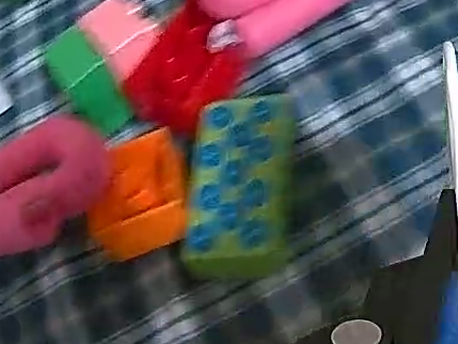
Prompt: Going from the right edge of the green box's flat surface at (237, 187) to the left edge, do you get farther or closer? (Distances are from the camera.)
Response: Farther.

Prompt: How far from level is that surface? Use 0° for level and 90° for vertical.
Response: 1 deg.

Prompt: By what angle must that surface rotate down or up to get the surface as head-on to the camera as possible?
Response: Turn it 32 deg down.

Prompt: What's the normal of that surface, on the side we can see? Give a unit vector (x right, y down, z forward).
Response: (-0.35, -0.52, -0.78)

